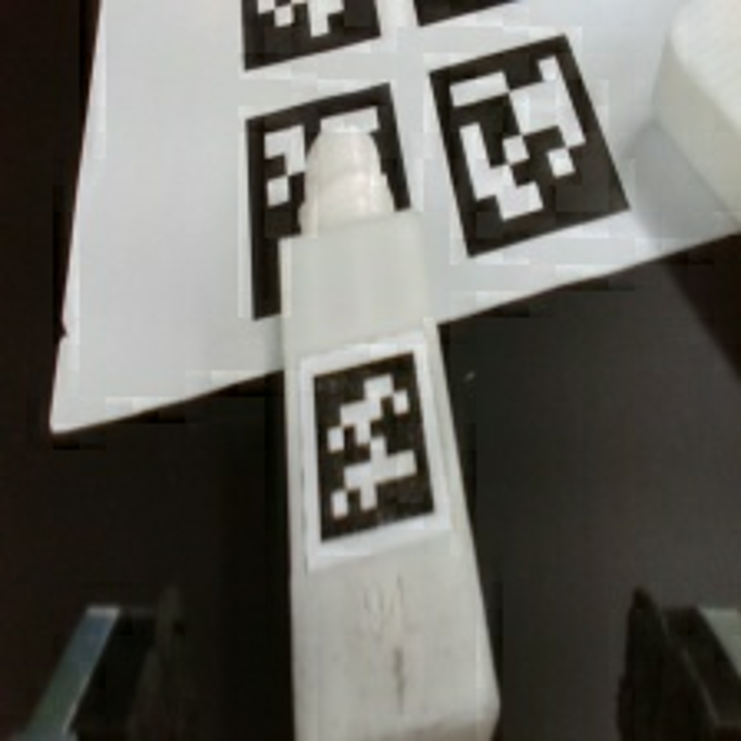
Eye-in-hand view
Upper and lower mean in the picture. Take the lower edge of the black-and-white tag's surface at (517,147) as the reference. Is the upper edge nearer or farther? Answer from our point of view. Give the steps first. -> Normal (right, down, forward): (-0.05, -0.58, -0.81)
Result: Farther.
